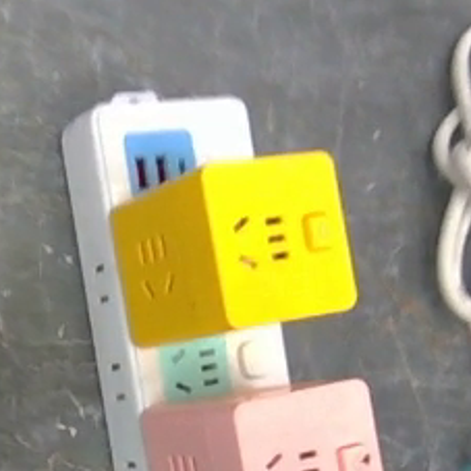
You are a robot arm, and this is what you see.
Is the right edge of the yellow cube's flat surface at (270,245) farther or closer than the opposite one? Farther.
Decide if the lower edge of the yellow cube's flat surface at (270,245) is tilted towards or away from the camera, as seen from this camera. Towards the camera.
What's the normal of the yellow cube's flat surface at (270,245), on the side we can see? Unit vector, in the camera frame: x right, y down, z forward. [0.60, -0.20, -0.77]
